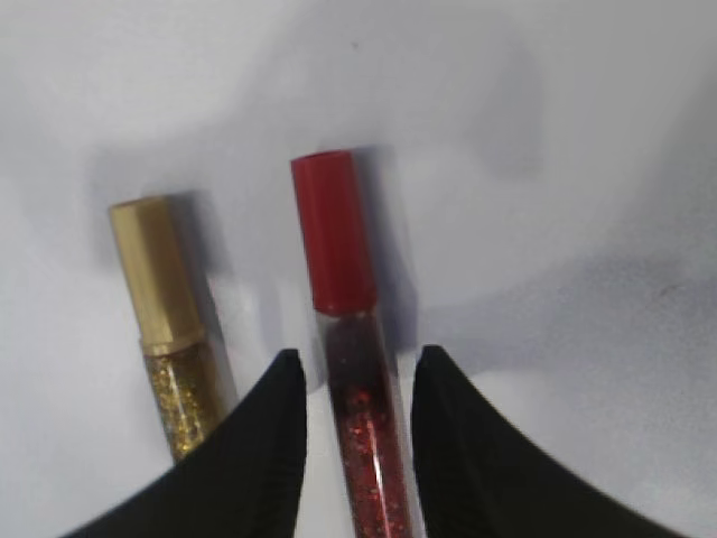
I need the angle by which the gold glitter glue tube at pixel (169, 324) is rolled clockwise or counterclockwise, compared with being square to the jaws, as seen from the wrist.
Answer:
8° counterclockwise.
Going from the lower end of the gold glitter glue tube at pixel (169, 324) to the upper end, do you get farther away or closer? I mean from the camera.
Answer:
Closer.
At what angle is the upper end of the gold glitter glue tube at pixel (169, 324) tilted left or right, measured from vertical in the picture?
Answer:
12° left.
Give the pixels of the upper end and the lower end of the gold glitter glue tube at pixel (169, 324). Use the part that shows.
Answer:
(141, 198) and (197, 454)
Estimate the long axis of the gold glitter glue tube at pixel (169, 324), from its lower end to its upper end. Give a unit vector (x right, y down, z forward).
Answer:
[-0.14, -0.96, -0.23]
